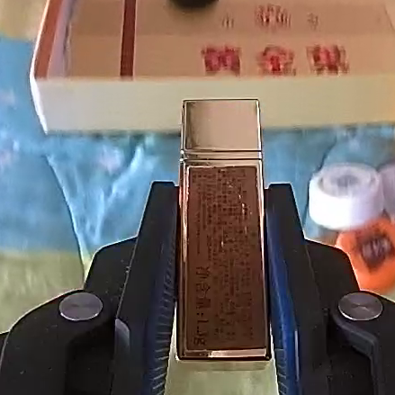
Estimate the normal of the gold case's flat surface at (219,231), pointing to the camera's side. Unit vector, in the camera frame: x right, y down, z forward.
x=-0.01, y=-0.31, z=-0.95
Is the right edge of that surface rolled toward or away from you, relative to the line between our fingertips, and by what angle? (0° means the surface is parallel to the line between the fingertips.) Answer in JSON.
{"direction": "away", "degrees": 1}
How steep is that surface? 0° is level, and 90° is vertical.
16 deg
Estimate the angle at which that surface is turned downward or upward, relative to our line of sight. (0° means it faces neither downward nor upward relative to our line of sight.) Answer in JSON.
{"direction": "up", "degrees": 14}
